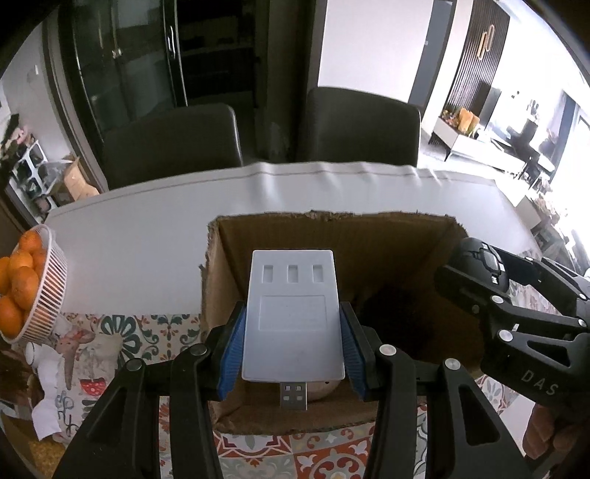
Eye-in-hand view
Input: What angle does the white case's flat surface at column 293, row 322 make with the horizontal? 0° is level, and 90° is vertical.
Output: 6 deg.
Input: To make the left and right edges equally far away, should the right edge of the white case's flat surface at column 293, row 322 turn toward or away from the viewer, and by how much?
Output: Turn it away from the viewer by 1 deg.
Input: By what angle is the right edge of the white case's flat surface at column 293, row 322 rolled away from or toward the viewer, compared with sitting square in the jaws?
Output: Toward by 2 deg.
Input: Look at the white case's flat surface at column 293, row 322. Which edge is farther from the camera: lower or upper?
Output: Upper.
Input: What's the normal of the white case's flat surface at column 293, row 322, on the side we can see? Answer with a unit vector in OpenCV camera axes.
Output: (0.00, -0.64, -0.77)
